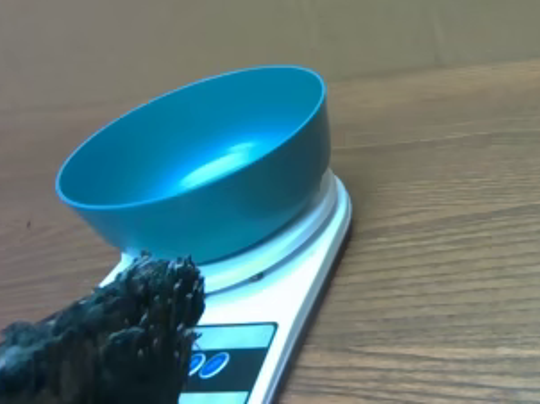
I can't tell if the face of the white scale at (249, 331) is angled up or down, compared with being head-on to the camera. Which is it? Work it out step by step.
Normal (right, down, forward): x=-0.36, y=-0.74, z=-0.57
Result: up

